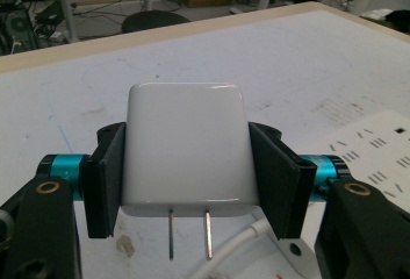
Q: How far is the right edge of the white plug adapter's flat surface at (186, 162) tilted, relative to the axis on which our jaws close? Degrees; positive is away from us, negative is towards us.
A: -1
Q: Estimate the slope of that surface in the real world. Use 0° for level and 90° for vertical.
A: 19 degrees
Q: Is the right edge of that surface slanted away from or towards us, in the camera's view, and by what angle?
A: Away by 4 degrees
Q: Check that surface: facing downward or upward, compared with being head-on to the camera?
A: Up
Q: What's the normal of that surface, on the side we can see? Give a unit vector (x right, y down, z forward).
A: x=0.14, y=-0.44, z=-0.89
